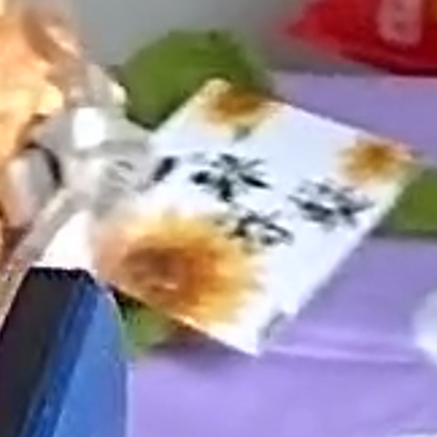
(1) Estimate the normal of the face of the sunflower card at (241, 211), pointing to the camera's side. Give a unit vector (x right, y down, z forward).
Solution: [-0.05, -0.74, -0.67]
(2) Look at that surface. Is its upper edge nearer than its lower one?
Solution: no
